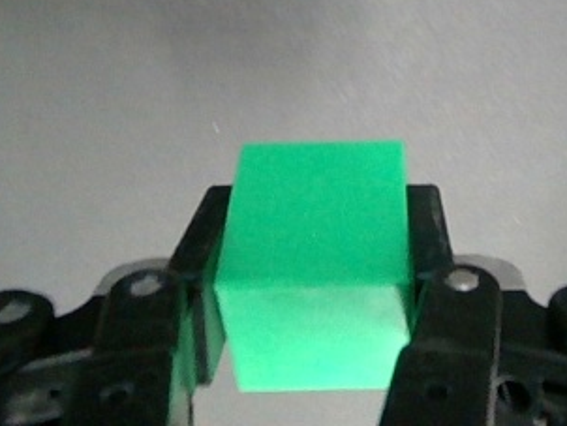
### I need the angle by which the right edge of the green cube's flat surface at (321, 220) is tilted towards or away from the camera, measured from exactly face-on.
towards the camera by 1°

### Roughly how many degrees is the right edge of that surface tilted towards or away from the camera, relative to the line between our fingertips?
away from the camera by 2°

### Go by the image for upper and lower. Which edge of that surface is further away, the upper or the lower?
the upper edge

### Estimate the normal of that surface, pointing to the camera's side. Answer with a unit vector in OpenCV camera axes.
(-0.05, -0.68, -0.73)

